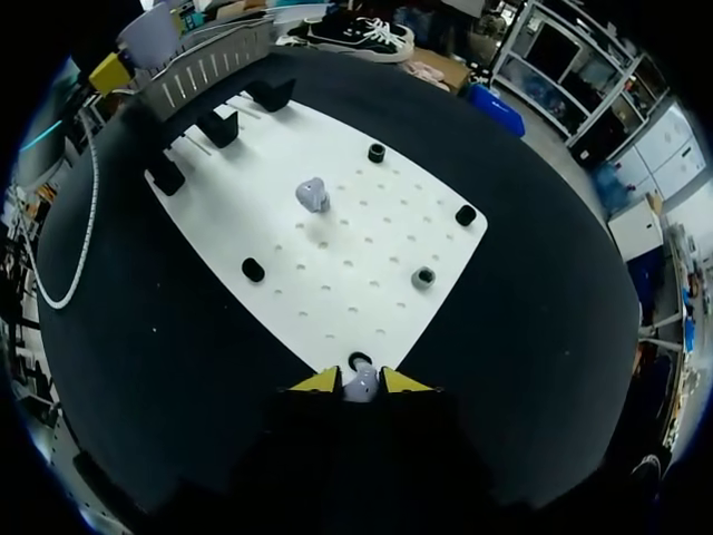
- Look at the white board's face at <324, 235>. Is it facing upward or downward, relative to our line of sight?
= up
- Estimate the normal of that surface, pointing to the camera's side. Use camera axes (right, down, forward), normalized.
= (0.07, -0.31, -0.95)
